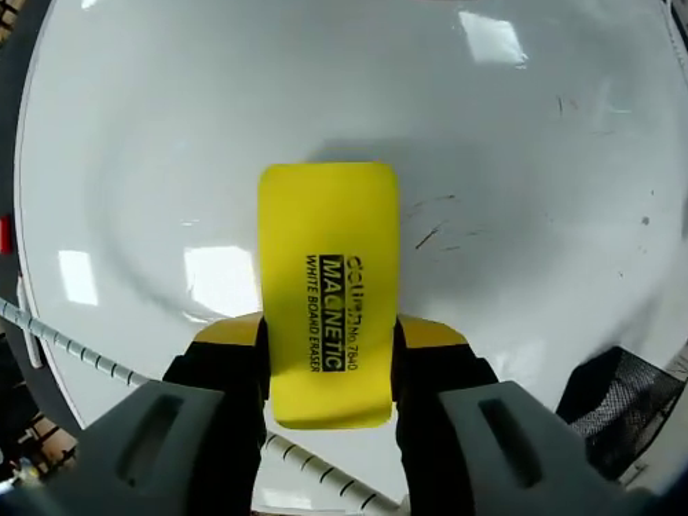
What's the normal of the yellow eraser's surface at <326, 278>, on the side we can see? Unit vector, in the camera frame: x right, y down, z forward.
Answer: [0.06, 0.12, -0.99]
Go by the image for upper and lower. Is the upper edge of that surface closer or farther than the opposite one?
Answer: Closer
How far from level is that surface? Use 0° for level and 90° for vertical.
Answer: 6°
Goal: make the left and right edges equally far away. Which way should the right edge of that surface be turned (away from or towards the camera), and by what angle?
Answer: 0°
